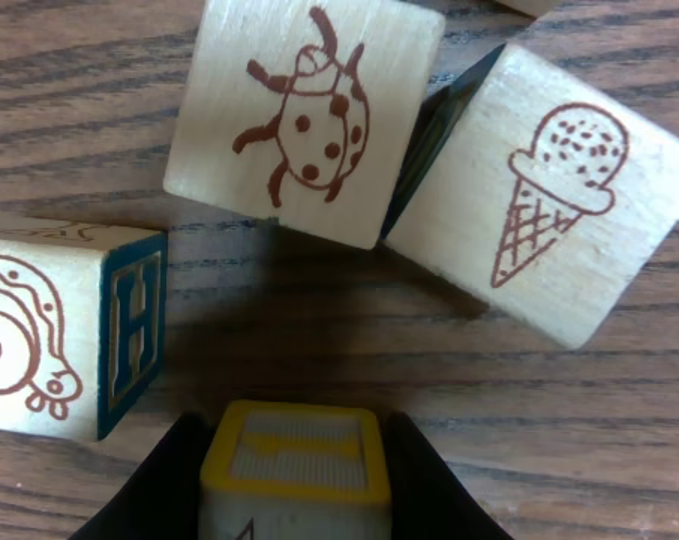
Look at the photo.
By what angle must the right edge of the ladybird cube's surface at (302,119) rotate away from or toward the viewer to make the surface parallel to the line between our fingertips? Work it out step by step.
Normal (right, down, forward): x=0.02, y=0.17, z=-0.98
Line between the fingertips: x=0.99, y=0.01, z=0.12
Result: turn it 5 deg away from the viewer
